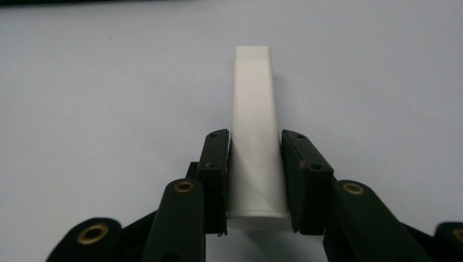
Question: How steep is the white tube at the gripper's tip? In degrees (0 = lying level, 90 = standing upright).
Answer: 1°

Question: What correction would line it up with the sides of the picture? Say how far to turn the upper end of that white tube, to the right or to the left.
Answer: turn it to the right by 1°

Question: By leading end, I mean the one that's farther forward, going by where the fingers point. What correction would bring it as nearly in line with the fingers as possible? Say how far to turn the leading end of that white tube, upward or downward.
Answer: turn it downward by 45°

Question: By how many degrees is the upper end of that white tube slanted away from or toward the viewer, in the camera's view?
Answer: away from the viewer by 29°

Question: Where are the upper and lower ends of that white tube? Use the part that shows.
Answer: (252, 46) and (256, 229)

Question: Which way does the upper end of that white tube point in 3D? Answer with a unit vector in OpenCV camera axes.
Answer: x=0.02, y=-0.89, z=0.45

